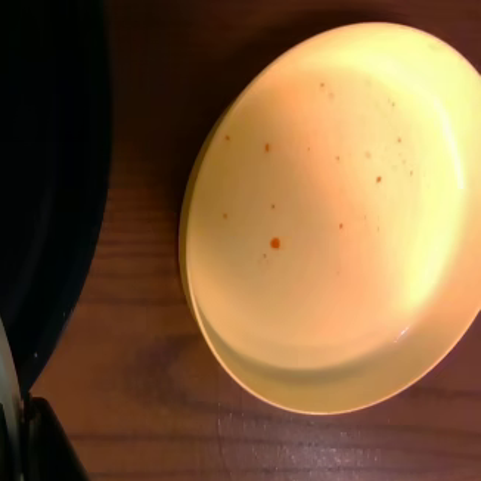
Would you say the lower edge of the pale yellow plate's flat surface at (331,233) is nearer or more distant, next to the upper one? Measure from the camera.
more distant
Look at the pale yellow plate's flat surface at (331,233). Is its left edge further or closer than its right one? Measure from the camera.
closer
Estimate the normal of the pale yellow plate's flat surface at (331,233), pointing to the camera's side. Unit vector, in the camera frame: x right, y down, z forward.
(0.61, 0.12, -0.79)
